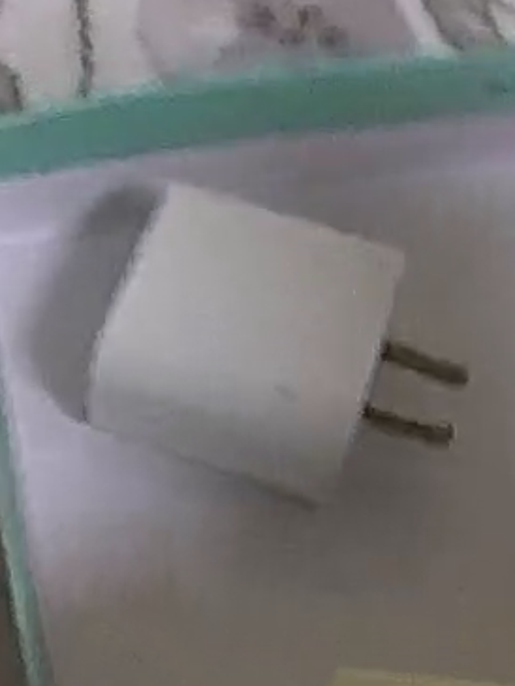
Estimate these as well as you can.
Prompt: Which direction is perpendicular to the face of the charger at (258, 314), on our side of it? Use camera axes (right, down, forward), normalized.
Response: x=0.10, y=-0.50, z=-0.86

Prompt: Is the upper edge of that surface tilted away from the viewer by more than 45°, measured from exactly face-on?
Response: No.

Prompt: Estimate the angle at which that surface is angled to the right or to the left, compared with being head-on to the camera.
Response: Right by 7°.

